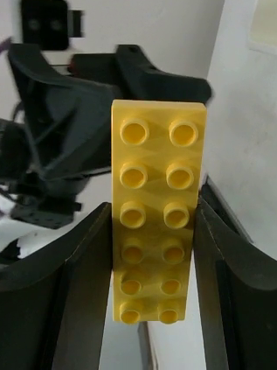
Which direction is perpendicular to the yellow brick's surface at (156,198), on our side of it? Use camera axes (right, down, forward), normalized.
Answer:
(-0.01, 0.41, -0.91)
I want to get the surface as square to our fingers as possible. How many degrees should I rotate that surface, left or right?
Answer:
Turn it 4° left
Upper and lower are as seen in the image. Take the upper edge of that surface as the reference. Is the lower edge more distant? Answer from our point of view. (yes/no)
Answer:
Yes
